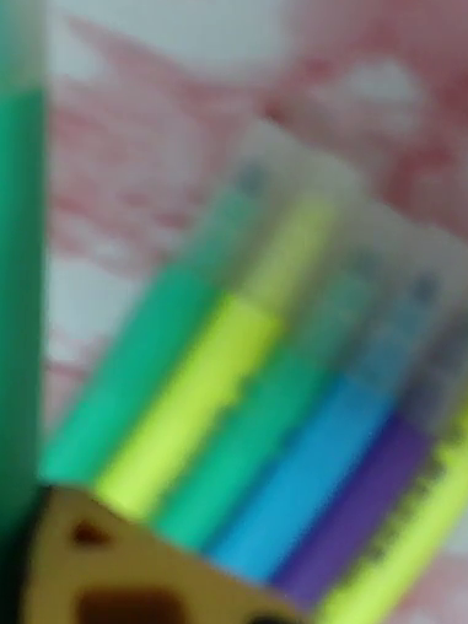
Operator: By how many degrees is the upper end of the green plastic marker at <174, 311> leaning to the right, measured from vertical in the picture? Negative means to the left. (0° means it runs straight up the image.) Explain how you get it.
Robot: Ends: upper <284, 131>; lower <54, 483>
Result: 33
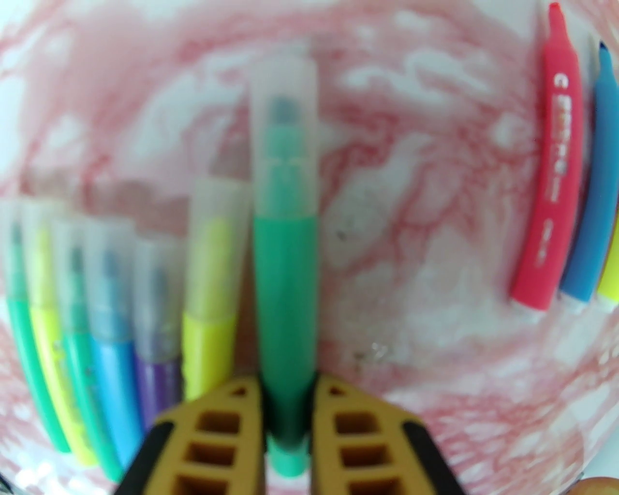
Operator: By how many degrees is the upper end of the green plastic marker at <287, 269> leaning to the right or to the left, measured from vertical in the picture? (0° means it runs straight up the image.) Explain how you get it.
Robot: Ends: upper <283, 56>; lower <292, 476>
Result: 1° to the left
